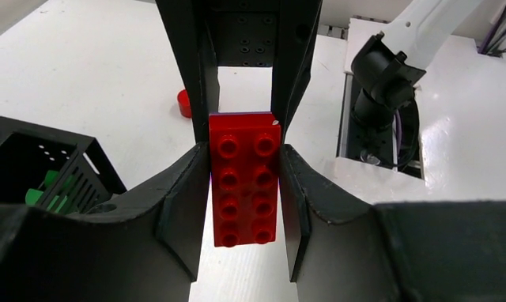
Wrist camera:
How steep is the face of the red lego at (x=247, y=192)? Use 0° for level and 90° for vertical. 58°
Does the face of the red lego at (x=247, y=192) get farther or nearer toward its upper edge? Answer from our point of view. nearer
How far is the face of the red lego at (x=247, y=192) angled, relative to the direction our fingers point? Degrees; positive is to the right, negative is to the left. 5
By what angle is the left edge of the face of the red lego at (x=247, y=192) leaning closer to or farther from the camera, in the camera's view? 4° closer to the camera
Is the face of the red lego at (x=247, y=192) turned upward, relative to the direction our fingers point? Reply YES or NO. YES
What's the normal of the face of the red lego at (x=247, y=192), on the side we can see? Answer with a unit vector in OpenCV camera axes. [0.07, 0.42, -0.91]
